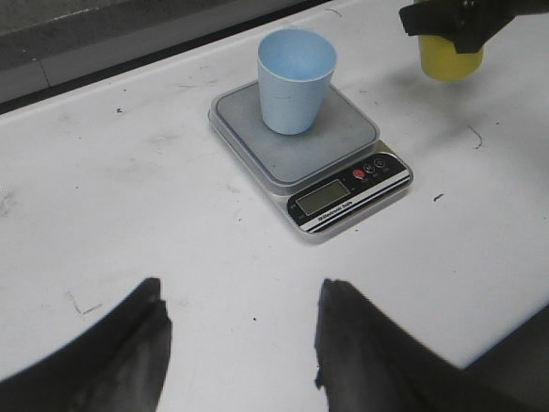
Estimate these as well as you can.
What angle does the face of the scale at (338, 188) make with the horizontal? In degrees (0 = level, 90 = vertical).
7 degrees
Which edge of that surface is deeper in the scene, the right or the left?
right
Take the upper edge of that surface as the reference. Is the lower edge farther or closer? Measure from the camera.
closer
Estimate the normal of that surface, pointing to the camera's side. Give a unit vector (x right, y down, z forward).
[0.15, -0.49, -0.86]
